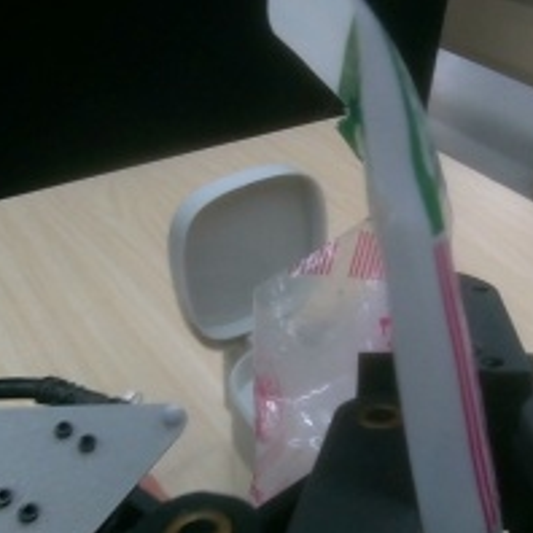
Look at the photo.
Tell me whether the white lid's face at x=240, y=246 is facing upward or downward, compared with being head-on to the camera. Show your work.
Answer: Normal (right, down, forward): x=0.61, y=0.48, z=-0.64
Result: Downward.
